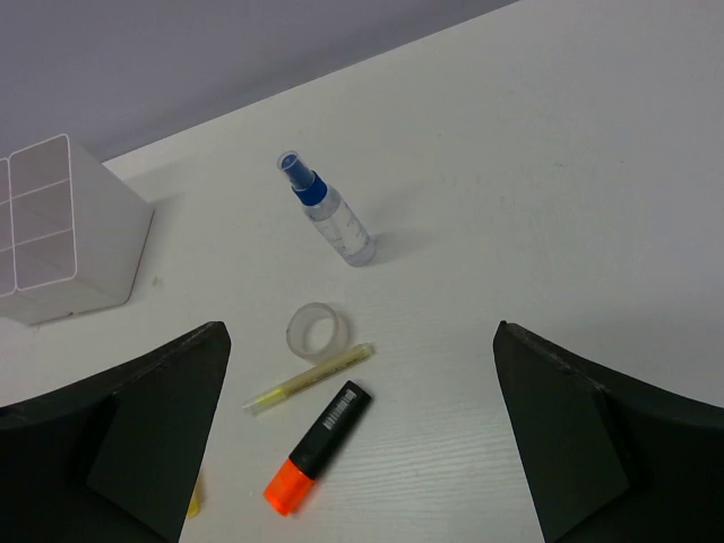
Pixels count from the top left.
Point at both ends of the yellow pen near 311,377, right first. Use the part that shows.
372,345 and 245,410

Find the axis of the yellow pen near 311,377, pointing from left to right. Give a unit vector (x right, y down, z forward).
x=0.86, y=-0.47, z=-0.17

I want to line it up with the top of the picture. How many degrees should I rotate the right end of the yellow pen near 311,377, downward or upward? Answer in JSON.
{"turn": "down", "degrees": 27}

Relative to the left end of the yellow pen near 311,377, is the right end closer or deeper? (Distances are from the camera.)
Closer.

